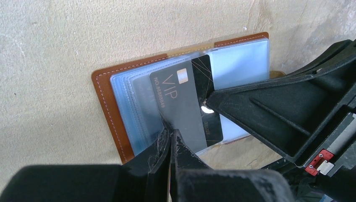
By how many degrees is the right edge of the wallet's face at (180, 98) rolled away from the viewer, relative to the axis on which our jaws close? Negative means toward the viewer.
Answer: 21
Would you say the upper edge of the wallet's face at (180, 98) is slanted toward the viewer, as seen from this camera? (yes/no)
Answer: Yes
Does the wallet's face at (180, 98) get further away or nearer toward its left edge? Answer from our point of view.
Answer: Nearer
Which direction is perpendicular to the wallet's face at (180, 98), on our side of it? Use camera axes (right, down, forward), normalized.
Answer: (0.35, 0.23, -0.91)
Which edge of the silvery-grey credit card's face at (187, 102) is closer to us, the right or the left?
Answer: The left edge
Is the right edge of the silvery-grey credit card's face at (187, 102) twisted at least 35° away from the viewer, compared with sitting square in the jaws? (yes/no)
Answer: No
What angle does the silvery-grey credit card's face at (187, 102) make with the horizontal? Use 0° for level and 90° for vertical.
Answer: 3°
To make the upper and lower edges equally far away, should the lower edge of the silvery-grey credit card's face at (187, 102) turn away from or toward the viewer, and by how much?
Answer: Turn it toward the viewer by 15°
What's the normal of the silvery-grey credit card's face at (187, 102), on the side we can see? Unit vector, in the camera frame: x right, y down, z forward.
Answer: (0.37, 0.23, -0.90)
